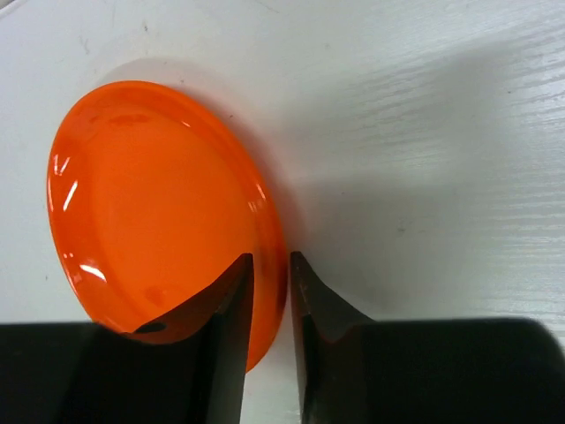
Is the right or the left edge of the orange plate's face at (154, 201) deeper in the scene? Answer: The left edge.
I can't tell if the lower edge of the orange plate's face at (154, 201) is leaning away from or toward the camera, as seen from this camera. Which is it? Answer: Away from the camera.
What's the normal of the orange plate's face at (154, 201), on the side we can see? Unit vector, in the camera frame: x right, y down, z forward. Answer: [-0.43, 0.28, -0.86]
